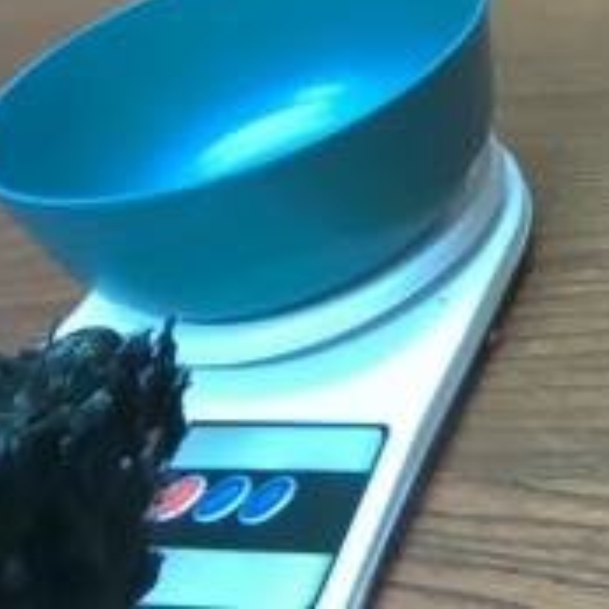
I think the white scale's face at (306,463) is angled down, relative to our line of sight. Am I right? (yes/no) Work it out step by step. Normal (right, down, forward): x=-0.37, y=-0.68, z=-0.64
Result: no
